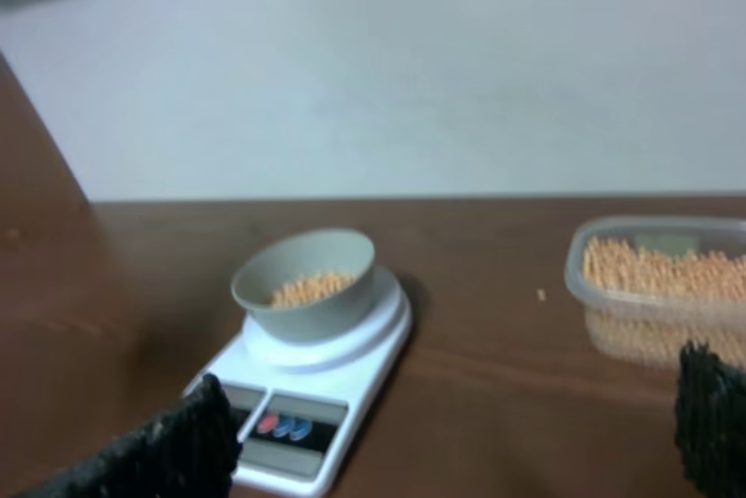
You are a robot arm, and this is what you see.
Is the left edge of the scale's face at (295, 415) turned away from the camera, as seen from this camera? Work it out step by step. Normal (right, down, forward): (-0.25, -0.80, -0.54)
Result: Yes.
